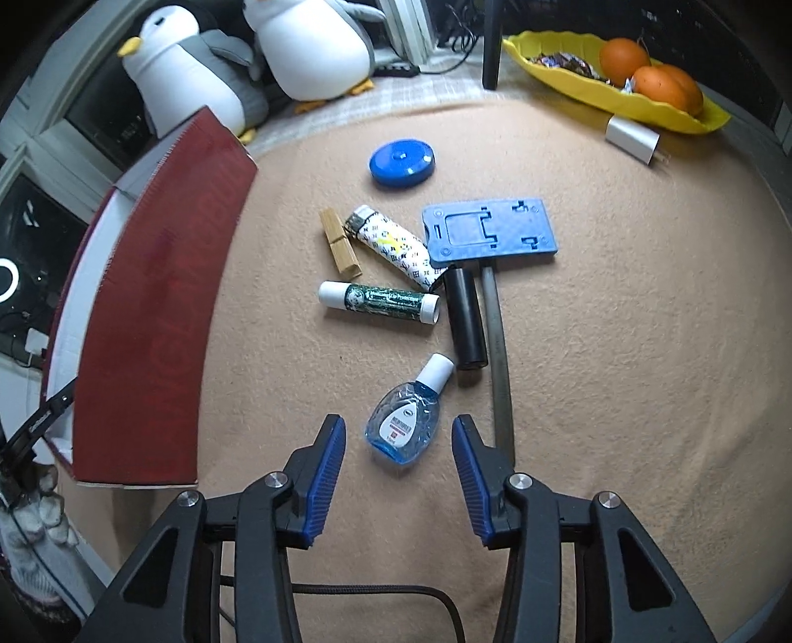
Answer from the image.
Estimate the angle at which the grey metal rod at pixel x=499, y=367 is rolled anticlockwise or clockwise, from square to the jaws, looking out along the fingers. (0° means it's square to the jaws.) 2 degrees anticlockwise.
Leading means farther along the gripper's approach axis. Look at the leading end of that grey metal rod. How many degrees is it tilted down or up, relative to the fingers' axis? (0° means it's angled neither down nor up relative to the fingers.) 60 degrees up.
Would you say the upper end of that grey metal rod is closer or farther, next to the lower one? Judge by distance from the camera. Farther.
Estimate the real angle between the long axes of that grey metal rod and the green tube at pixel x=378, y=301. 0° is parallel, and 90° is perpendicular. 72 degrees.
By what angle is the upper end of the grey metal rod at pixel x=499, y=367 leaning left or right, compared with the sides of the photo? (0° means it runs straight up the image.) 6 degrees left.
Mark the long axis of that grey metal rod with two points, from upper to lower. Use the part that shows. x=485, y=266 and x=505, y=468
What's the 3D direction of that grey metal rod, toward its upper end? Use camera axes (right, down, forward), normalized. (-0.03, -0.94, 0.33)
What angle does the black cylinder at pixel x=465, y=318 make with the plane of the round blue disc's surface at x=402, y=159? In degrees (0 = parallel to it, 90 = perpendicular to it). 0 degrees.
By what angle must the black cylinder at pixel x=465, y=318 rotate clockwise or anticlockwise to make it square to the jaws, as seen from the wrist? Turn it 8 degrees clockwise.
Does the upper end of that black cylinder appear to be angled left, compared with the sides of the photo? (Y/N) Y
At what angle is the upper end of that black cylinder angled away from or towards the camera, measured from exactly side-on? 19 degrees away from the camera.
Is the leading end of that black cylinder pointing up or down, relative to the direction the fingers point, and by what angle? 59 degrees up.
